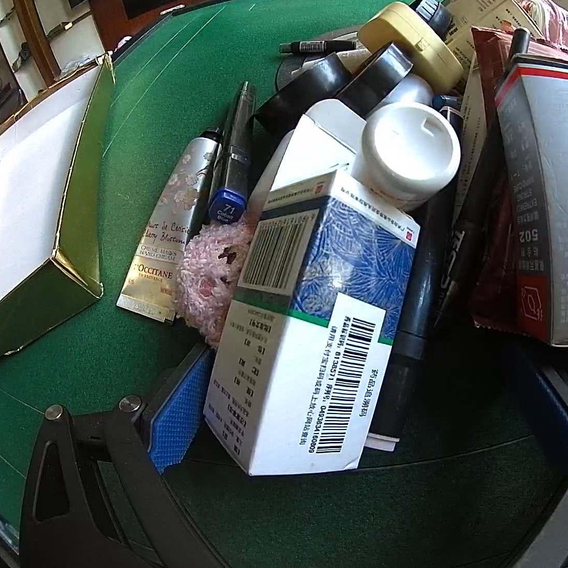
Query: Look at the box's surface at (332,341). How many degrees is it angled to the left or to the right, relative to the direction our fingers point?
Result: To the right by 41 degrees
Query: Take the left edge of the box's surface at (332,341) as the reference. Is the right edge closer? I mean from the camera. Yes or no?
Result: No
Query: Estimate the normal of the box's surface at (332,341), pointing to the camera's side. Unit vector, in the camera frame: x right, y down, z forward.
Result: (0.43, 0.00, -0.90)
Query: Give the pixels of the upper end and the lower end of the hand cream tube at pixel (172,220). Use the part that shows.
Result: (217,130) and (139,314)
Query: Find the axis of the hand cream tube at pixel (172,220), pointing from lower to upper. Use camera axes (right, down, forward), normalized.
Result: (0.29, -0.94, 0.15)
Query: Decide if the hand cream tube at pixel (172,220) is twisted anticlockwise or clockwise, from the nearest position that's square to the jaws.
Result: Clockwise
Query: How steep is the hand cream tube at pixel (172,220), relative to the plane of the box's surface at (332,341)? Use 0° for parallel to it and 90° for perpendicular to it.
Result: 1 degree
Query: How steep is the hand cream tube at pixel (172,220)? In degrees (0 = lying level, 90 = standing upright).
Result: 11 degrees
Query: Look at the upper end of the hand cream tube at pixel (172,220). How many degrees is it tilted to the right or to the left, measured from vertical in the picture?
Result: To the right by 23 degrees
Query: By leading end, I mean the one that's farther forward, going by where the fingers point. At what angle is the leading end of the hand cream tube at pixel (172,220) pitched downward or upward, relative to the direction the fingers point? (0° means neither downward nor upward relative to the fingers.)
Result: Upward by 55 degrees
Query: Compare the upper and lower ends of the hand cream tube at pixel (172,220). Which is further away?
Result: The upper end
